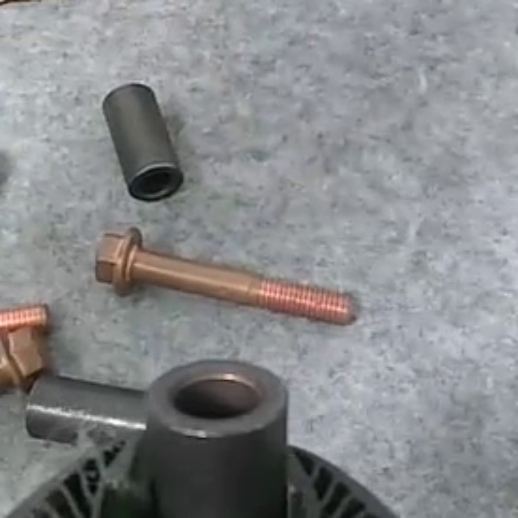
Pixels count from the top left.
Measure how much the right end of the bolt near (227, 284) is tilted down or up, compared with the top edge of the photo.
12° down
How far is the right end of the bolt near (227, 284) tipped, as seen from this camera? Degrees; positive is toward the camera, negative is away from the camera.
6
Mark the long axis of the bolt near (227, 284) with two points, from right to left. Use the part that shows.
(355, 312) and (96, 255)
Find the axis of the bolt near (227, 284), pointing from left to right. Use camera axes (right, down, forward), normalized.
(0.97, 0.21, -0.07)
